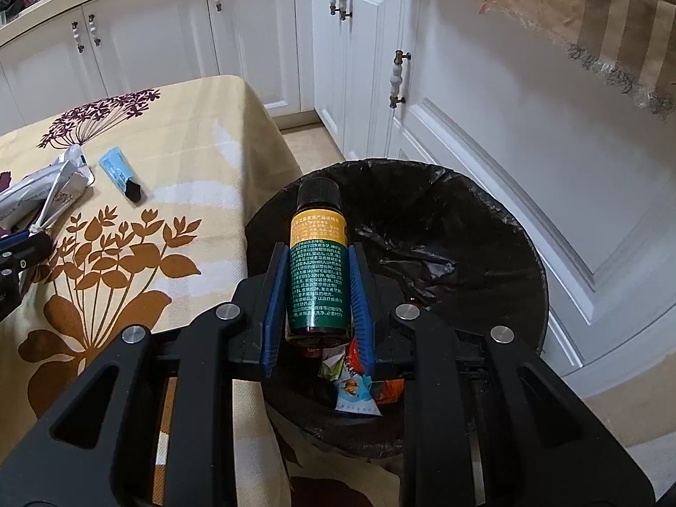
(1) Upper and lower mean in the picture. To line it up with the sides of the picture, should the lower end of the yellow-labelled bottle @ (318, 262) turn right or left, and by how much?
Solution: turn it 2 deg right
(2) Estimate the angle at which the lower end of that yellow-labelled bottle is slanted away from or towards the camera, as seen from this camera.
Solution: 29 deg towards
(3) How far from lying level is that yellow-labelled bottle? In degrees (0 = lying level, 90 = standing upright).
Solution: 4 deg
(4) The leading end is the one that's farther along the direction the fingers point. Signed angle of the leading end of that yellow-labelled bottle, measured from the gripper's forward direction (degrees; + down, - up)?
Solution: -32
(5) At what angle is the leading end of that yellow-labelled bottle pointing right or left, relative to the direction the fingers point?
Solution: 2 deg right
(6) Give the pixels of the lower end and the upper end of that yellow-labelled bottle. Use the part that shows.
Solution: (315, 347) and (321, 177)
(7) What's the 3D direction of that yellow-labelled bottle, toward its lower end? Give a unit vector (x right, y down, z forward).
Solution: [0.01, 0.88, -0.48]
